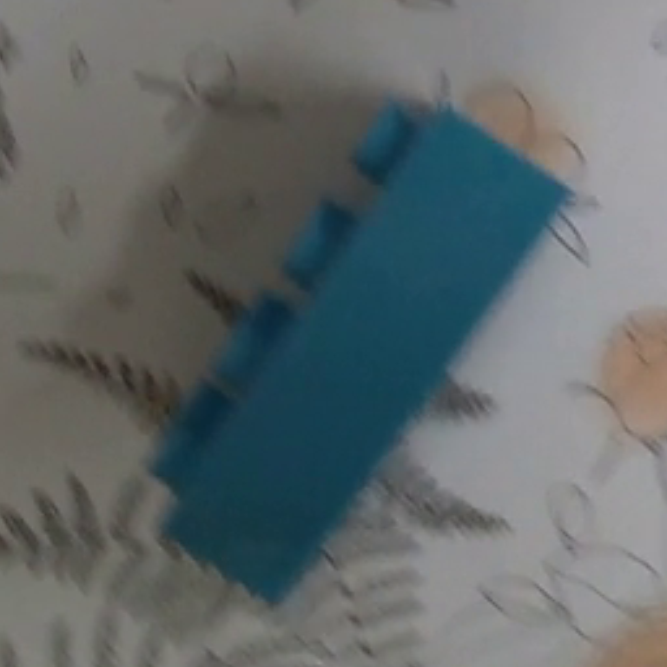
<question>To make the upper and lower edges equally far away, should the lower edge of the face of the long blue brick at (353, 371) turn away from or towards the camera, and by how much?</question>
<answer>turn it 14° towards the camera</answer>
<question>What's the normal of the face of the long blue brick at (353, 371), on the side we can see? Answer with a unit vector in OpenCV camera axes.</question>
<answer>(-0.07, 0.21, -0.98)</answer>
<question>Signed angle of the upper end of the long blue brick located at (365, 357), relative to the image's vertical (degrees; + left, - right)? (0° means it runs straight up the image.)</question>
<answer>-35</answer>
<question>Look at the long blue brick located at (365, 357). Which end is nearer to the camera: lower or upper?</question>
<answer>the upper end</answer>
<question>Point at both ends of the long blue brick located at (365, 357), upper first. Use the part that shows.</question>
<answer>(509, 148) and (217, 572)</answer>
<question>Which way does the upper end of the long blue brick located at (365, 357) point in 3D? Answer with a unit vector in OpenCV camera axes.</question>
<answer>(0.55, -0.81, -0.21)</answer>
